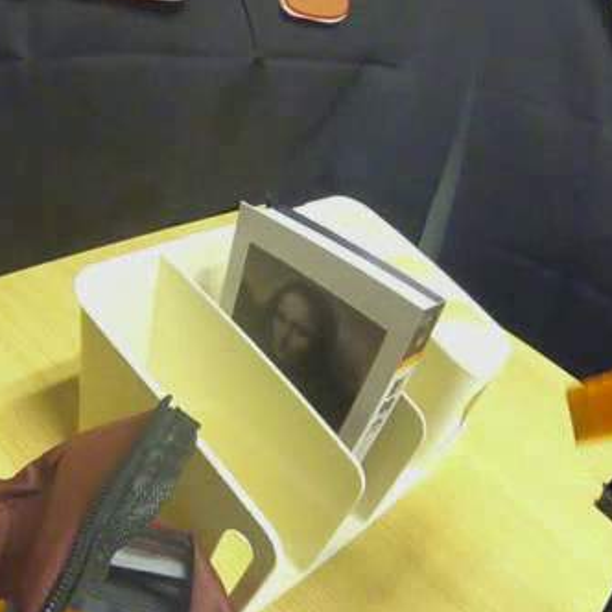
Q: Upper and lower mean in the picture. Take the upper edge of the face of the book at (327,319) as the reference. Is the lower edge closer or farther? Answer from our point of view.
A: farther
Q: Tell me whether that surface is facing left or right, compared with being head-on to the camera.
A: left
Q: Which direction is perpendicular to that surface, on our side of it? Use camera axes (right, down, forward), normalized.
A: [-0.71, 0.17, -0.69]
